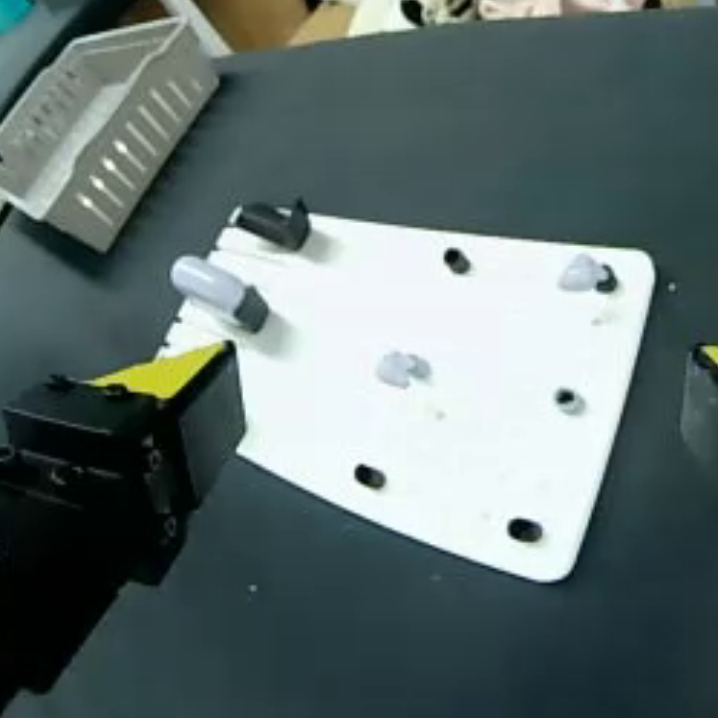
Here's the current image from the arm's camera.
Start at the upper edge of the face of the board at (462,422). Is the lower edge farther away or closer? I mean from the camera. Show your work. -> Normal (right, down, forward): x=-0.52, y=-0.36, z=-0.78
Result: closer
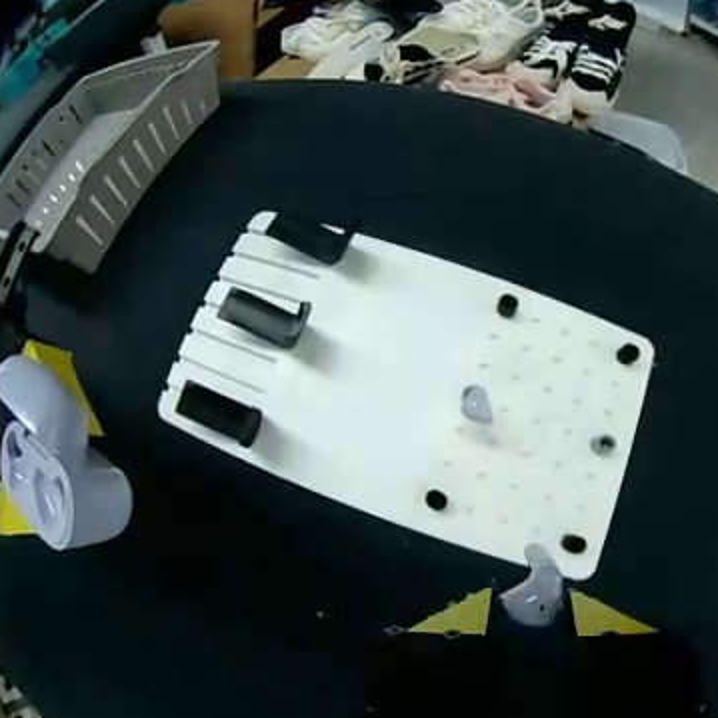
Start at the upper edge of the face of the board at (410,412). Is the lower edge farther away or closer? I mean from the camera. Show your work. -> Normal (right, down, forward): x=-0.19, y=-0.31, z=-0.93
Result: closer
